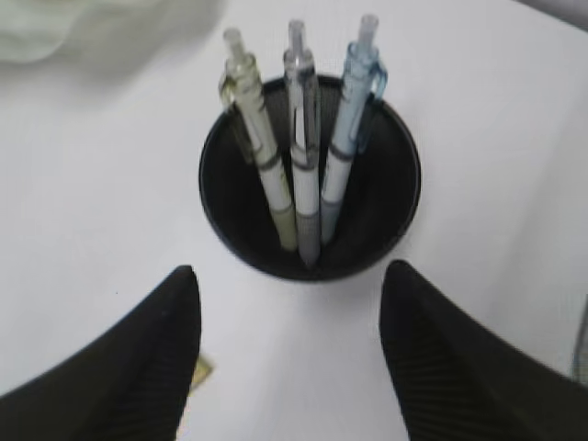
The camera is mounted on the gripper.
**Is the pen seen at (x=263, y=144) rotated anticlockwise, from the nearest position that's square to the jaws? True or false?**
true

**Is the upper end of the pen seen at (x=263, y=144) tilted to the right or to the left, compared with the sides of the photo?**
left

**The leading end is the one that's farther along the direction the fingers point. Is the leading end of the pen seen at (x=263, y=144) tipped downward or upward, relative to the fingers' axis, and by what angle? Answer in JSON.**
{"direction": "down", "degrees": 60}

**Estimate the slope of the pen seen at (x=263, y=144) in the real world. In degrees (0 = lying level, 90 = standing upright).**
62°

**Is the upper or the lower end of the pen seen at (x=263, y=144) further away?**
lower

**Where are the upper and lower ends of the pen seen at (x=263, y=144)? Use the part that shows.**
(x=229, y=28) and (x=293, y=250)

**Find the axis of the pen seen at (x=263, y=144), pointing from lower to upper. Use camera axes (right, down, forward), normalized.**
(-0.14, -0.54, -0.83)

